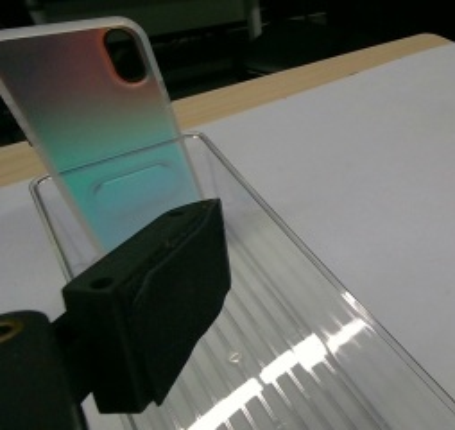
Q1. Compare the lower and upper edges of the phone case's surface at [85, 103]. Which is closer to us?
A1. the upper edge

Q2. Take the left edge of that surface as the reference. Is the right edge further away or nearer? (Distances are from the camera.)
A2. further away

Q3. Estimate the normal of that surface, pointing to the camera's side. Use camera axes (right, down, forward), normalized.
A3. x=0.42, y=0.47, z=-0.78

